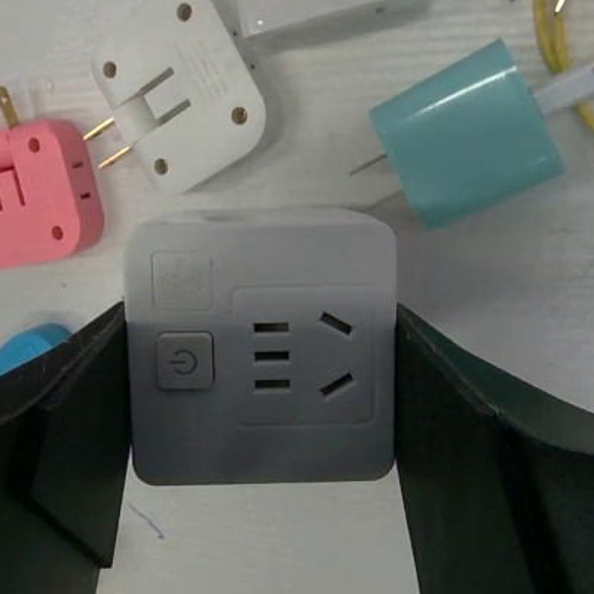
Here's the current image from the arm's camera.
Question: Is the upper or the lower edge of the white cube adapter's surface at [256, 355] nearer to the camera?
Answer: upper

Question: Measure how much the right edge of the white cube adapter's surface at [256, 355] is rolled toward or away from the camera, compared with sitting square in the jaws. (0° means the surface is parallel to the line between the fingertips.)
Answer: 0 degrees

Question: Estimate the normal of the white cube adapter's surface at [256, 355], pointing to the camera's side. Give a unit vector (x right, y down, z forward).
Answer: x=0.05, y=0.15, z=-0.99

